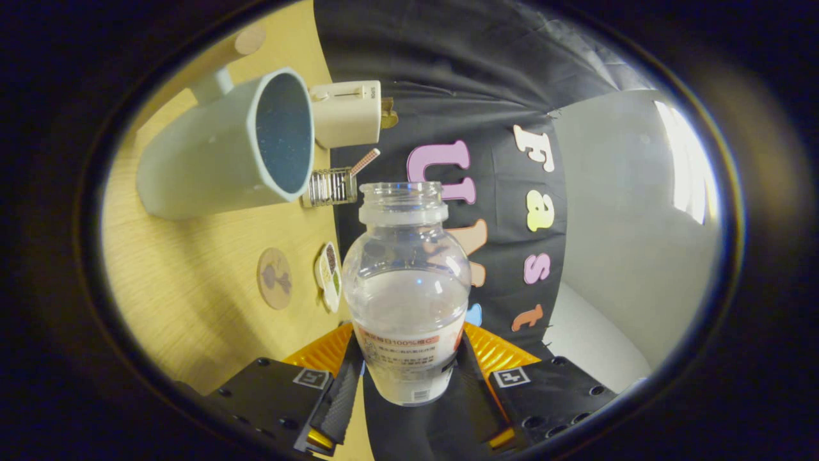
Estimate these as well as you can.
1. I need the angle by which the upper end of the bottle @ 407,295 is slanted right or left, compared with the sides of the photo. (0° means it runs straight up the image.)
3 degrees left
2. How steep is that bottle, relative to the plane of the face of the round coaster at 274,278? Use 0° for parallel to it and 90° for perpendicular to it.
4 degrees
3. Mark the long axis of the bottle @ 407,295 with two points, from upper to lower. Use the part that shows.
403,182 and 413,406
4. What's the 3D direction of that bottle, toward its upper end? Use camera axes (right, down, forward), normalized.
x=-0.03, y=-1.00, z=-0.01
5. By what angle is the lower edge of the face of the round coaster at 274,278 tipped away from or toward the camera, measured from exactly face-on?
7 degrees toward
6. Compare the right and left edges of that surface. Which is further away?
right
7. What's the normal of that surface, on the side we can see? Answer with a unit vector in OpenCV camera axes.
x=0.99, y=-0.09, z=0.14
